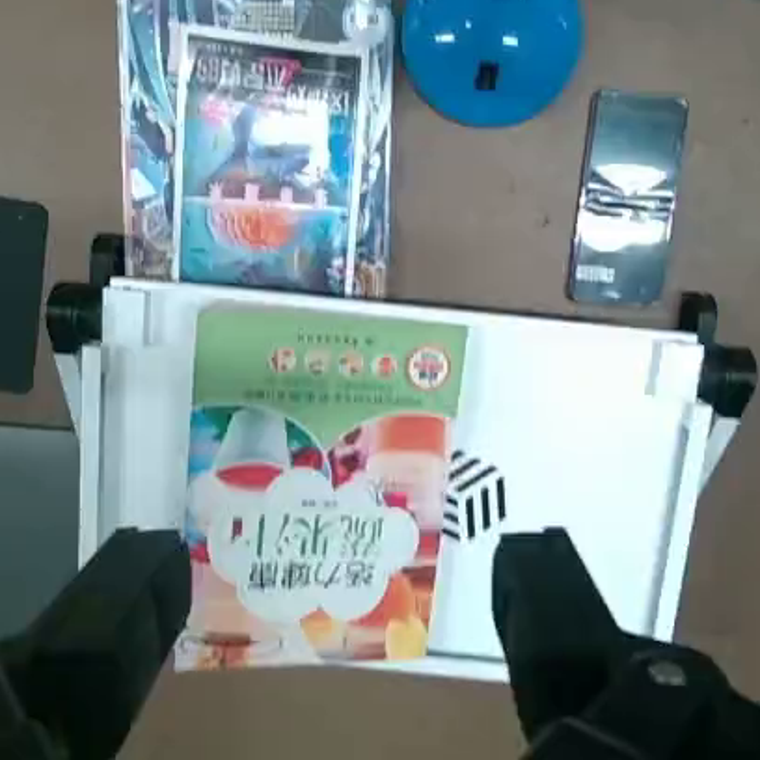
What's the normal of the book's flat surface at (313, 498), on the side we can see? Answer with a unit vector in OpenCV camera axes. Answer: x=0.14, y=0.26, z=-0.96
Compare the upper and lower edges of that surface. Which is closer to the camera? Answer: upper
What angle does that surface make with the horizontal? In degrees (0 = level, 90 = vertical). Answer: 10°
